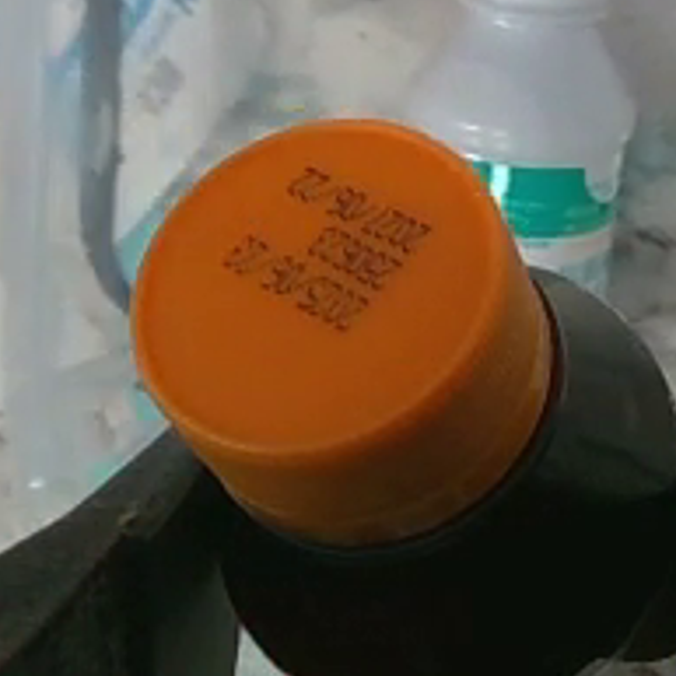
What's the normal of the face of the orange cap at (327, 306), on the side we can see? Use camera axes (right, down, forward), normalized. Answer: [-0.26, -0.48, -0.84]
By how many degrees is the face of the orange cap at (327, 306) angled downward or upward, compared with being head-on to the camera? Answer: Up by 31°.
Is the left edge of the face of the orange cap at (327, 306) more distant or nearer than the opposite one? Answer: More distant.
